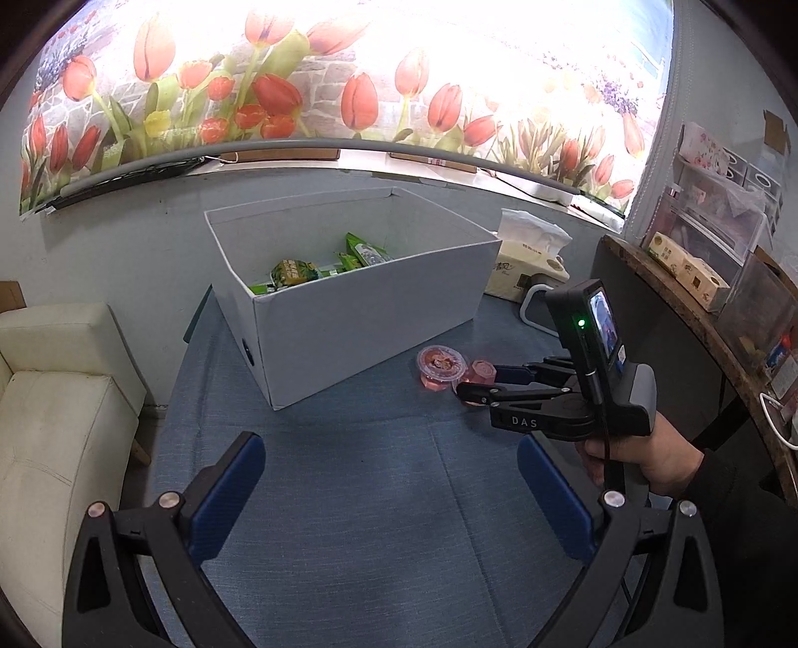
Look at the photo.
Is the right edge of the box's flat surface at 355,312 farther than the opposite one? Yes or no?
Yes
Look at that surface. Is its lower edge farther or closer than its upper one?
Farther
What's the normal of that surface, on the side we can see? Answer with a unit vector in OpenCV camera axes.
(0.64, 0.56, -0.52)
